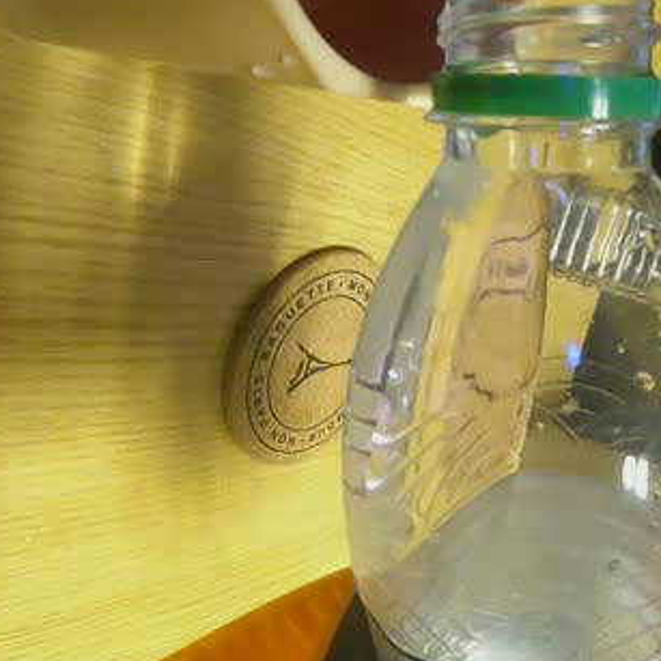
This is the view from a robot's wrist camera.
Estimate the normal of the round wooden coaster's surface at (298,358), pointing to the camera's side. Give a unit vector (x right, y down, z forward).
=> [0.75, 0.20, -0.64]
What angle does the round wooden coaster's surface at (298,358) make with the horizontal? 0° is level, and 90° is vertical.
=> 1 degree.
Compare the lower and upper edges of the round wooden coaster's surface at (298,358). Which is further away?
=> Lower.
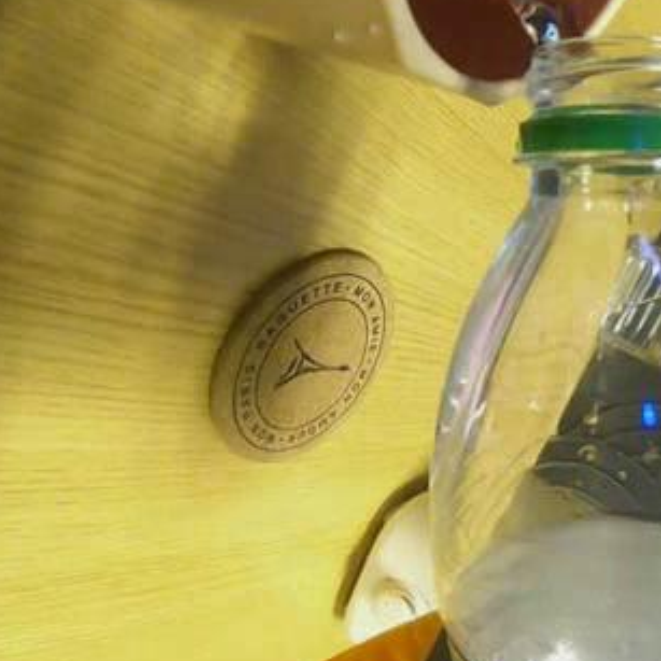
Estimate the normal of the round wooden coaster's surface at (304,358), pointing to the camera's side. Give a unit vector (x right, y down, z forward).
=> [0.72, 0.29, -0.63]
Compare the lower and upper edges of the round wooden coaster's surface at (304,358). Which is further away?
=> Lower.
